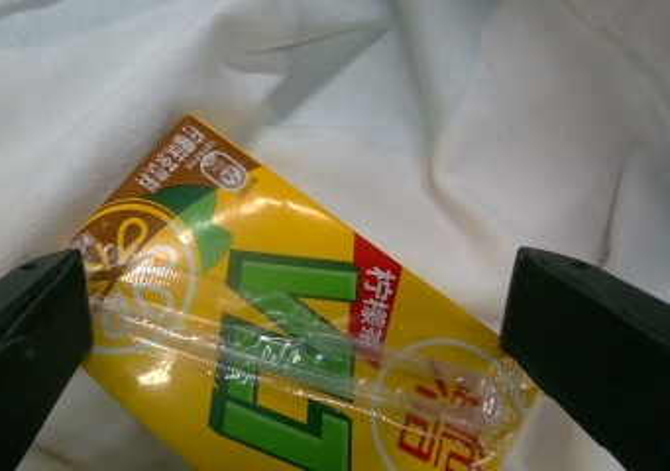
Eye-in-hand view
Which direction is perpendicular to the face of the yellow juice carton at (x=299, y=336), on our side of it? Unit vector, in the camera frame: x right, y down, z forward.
[0.26, -0.28, -0.92]
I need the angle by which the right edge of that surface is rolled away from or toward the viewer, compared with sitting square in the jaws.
5° away
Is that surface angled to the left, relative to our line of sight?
No
